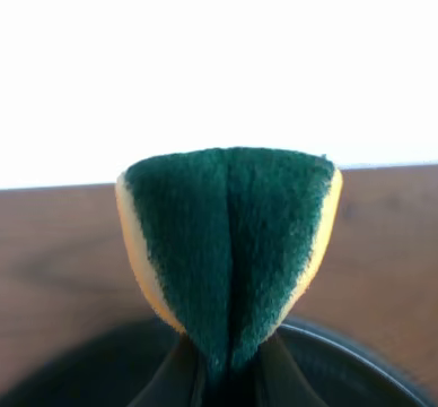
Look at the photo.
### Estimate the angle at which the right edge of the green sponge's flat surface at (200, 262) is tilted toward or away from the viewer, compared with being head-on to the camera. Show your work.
Normal (right, down, forward): x=-0.02, y=-0.22, z=-0.98
Result: toward by 4°

